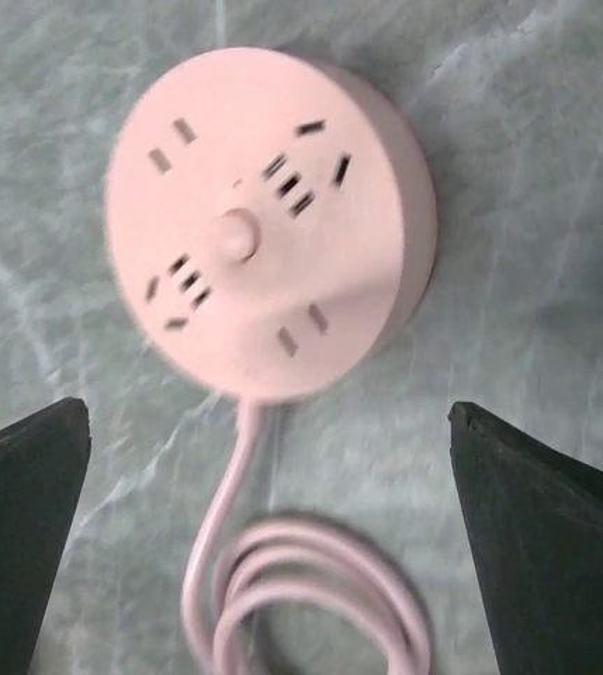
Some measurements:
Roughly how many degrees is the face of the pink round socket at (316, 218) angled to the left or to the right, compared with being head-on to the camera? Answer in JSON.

{"direction": "left", "degrees": 25}

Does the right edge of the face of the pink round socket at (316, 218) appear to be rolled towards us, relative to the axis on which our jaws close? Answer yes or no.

yes

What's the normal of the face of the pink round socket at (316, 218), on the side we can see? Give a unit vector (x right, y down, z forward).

x=-0.45, y=0.27, z=-0.85

